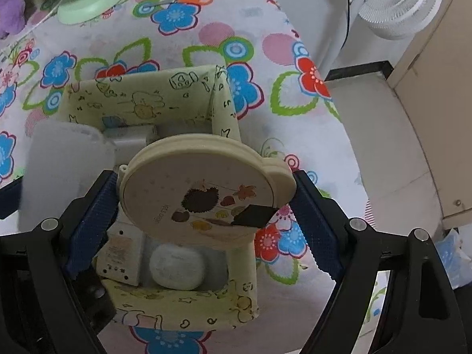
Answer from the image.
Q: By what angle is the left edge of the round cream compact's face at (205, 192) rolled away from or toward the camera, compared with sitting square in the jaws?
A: 1 degree away
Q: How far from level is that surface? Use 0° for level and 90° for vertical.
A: 57 degrees
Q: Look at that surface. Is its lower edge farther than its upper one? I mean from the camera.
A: Yes
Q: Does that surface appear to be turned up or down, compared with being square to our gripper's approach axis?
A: Down
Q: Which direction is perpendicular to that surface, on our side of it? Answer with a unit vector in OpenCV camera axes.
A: [0.10, 0.68, -0.73]
